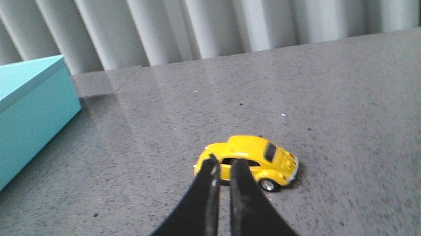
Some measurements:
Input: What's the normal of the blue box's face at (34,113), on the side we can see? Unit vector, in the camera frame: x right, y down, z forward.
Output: [0.98, -0.06, -0.21]
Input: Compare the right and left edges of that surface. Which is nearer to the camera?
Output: the left edge
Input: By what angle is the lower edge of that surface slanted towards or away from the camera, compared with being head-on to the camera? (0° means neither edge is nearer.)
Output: 5° towards the camera
